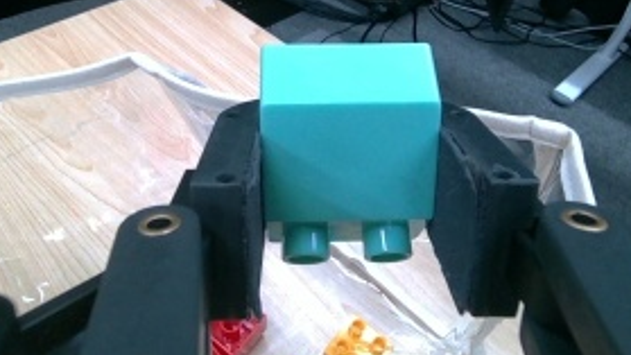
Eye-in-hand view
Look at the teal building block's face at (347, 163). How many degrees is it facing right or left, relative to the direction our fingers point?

0 deg.

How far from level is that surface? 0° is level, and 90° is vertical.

59 deg.

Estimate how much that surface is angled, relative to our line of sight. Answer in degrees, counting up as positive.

-19

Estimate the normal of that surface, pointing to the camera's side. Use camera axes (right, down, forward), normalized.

(0.02, 0.35, -0.94)

